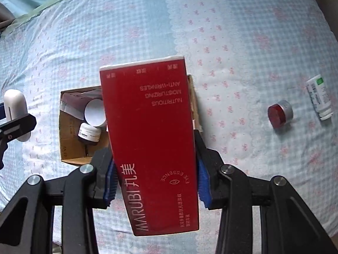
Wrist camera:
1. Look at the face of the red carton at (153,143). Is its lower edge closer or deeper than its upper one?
Deeper.
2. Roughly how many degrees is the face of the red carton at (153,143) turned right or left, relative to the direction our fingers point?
Left by 3 degrees.
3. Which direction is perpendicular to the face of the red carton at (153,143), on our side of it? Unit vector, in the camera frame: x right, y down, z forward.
(0.02, 0.22, -0.98)
